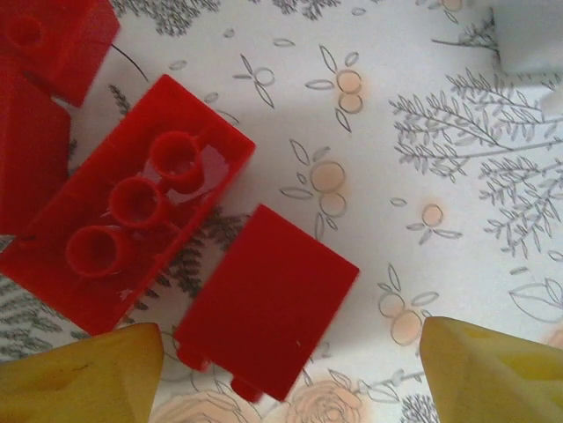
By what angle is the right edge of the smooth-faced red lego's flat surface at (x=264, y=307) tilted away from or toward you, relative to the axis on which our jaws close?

12° away

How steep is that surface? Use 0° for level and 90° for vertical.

1°

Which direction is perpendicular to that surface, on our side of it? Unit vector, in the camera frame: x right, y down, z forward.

x=0.18, y=-0.11, z=-0.98

